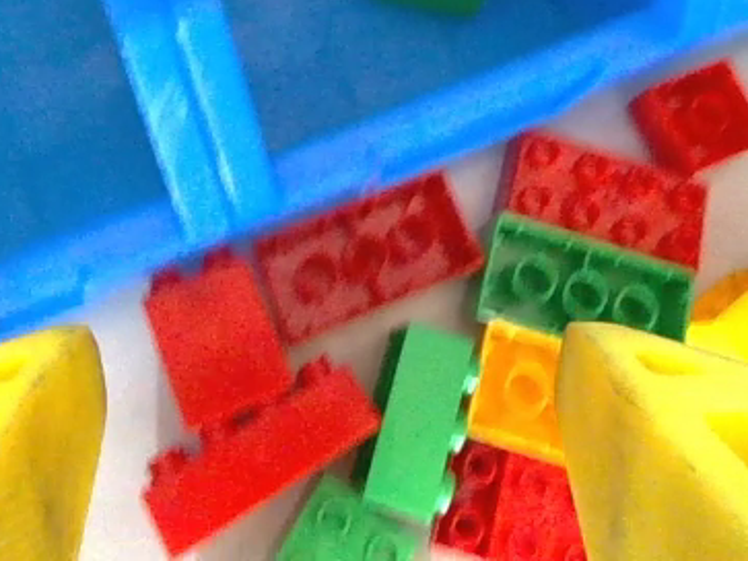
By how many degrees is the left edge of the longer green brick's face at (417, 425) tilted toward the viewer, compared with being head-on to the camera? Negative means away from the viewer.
11
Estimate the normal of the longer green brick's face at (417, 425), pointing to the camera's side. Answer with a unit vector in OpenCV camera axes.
[0.15, -0.10, -0.98]
